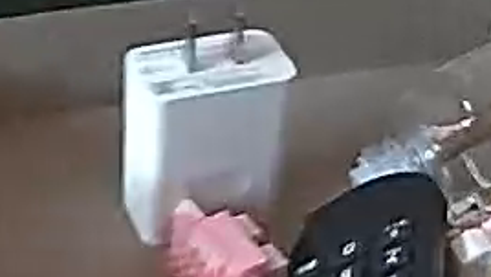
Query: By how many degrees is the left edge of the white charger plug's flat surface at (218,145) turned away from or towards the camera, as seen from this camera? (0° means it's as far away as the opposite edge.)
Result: Towards the camera by 22°.
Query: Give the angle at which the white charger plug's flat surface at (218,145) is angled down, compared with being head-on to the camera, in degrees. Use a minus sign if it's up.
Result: 35
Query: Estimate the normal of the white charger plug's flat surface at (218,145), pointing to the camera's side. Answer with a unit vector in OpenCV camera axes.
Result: x=0.34, y=0.54, z=-0.77
